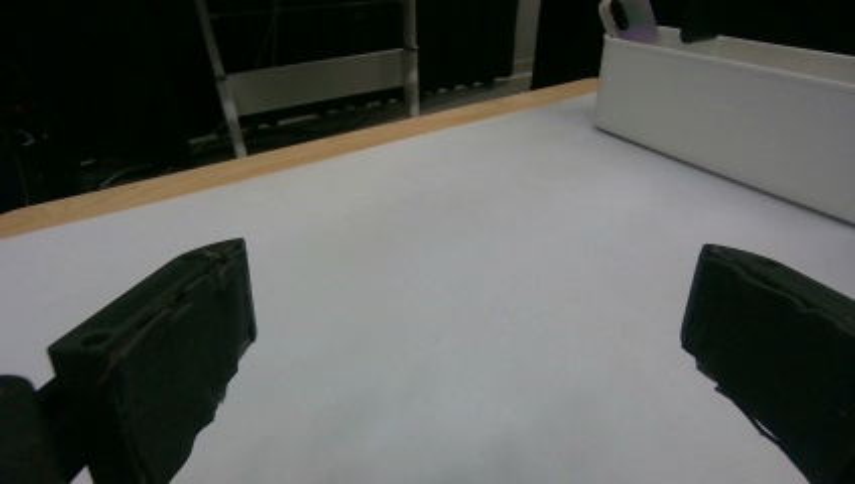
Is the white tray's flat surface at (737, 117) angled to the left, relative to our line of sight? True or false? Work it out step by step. Normal (right, down, forward): [-0.83, 0.36, -0.43]
Result: True.
